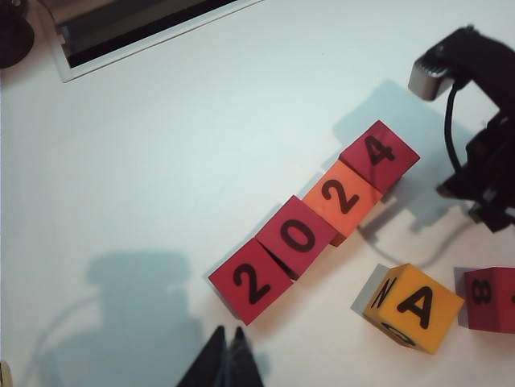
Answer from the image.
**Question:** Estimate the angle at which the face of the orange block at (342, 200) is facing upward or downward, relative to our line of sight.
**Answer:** 12 degrees upward.

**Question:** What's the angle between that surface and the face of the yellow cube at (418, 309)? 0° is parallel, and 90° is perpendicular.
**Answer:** 5 degrees.

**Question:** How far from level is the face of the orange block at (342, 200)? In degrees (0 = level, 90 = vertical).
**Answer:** 5 degrees.

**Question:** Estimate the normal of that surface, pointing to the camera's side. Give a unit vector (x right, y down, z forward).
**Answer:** [-0.01, -0.22, -0.98]

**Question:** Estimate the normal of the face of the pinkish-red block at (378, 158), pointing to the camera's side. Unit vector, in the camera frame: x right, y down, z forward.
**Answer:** [0.01, -0.22, -0.97]

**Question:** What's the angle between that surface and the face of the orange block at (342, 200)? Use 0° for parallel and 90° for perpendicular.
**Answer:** 1 degree.

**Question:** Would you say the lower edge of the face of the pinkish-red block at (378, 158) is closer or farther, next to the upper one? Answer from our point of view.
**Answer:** Closer.

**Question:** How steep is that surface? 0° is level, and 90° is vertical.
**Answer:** 5 degrees.

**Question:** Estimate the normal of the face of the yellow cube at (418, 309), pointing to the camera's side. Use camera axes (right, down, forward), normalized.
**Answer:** [-0.05, -0.28, -0.96]

